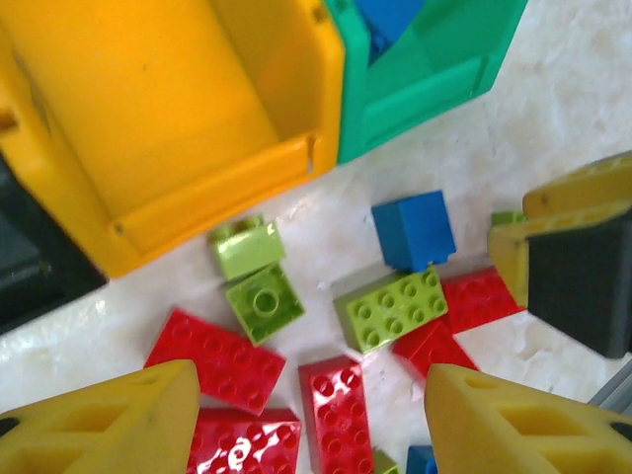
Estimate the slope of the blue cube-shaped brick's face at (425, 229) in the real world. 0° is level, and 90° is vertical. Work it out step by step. Normal (right, down, forward): [0.36, -0.03, -0.93]
Up: [0.37, -0.02, -0.93]
Result: 1 deg
